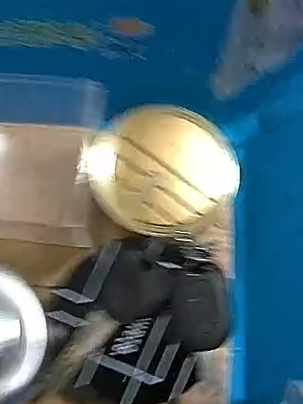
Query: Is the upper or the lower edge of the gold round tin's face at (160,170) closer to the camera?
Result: The lower edge.
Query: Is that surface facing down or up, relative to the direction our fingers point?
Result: Up.
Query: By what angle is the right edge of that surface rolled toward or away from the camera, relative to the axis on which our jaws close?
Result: 3 degrees toward the camera.
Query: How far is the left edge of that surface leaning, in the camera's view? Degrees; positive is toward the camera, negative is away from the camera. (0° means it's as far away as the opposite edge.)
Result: 2
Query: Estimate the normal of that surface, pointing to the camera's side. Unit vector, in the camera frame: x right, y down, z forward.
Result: (0.02, -0.22, -0.98)
